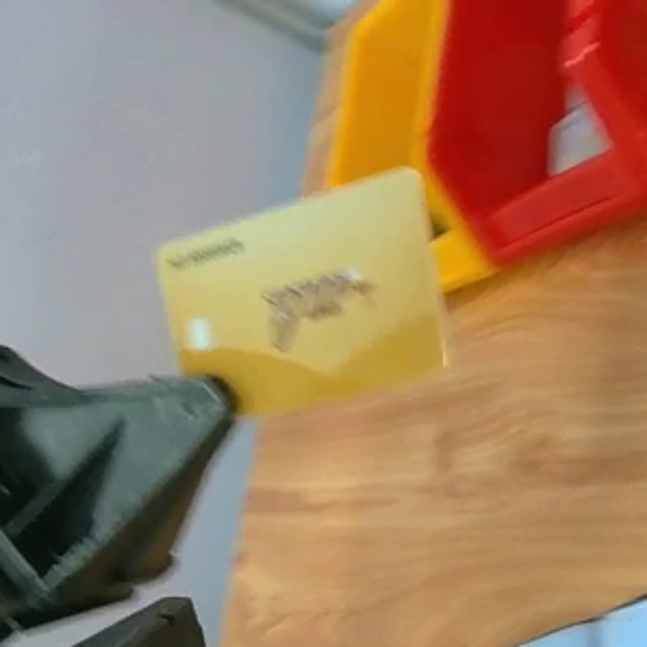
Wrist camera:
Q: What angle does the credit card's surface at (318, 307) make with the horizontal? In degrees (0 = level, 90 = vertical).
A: 46 degrees
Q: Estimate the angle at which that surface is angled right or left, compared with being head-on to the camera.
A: Left by 25 degrees
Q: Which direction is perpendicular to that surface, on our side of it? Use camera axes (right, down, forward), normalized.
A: (-0.42, 0.01, -0.91)
